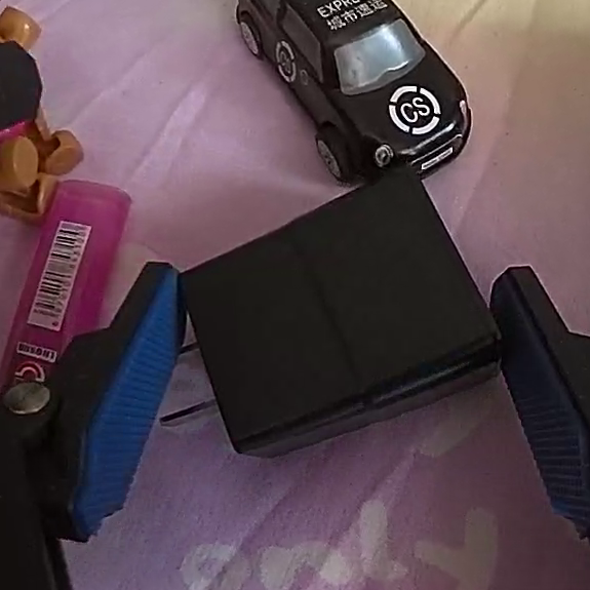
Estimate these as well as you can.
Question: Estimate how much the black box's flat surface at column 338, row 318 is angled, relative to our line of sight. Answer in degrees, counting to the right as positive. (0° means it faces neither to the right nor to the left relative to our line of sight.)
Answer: -6

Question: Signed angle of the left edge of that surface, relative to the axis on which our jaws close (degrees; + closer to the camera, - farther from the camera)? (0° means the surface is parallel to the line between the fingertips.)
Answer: -7

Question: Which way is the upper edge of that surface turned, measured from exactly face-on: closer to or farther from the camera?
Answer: Farther from the camera

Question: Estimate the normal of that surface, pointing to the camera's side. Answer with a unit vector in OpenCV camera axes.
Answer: x=-0.17, y=-0.30, z=-0.94

